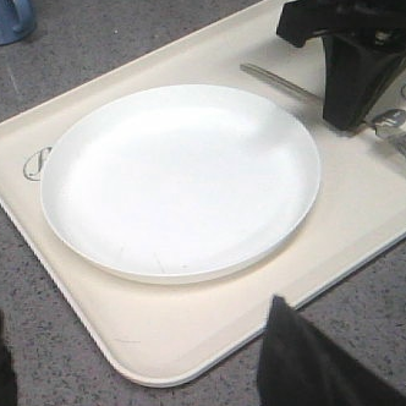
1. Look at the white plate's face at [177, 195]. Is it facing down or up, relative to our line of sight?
up
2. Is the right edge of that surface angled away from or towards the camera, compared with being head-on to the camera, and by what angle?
towards by 8 degrees
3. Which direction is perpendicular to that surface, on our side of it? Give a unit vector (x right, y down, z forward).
(-0.07, -0.69, -0.72)
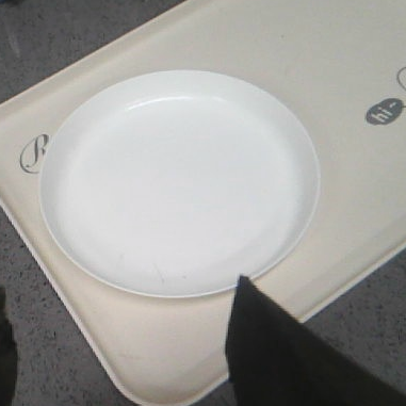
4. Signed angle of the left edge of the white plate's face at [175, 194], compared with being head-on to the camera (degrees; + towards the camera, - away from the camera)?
-4
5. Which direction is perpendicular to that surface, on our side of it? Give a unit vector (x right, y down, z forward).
(-0.01, -0.53, -0.85)
